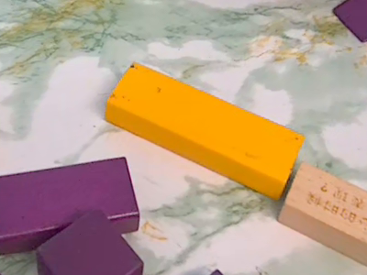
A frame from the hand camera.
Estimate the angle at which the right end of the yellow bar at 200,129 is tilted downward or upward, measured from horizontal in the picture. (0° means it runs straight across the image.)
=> 24° downward
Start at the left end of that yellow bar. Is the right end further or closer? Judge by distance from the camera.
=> closer
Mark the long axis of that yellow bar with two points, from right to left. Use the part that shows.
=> 292,170 and 112,89
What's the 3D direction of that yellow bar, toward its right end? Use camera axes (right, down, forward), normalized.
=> (0.90, 0.39, -0.18)
